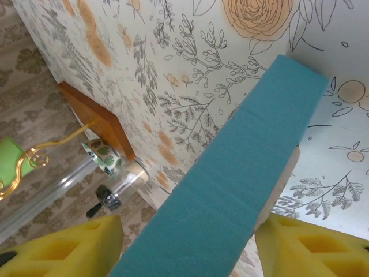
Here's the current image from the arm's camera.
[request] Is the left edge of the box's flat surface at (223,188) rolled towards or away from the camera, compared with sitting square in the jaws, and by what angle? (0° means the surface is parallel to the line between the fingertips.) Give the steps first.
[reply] Normal (right, down, forward): [0.04, -0.44, -0.90]
Line between the fingertips: [1.00, -0.02, -0.01]
Result: towards the camera by 3 deg
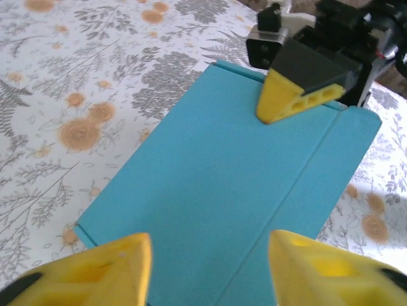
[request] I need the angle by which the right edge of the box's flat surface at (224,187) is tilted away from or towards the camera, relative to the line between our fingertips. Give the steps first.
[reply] Normal (right, down, forward): [-0.21, -0.48, -0.85]
Line between the fingertips: [1.00, -0.02, -0.02]
Result: towards the camera by 11 deg
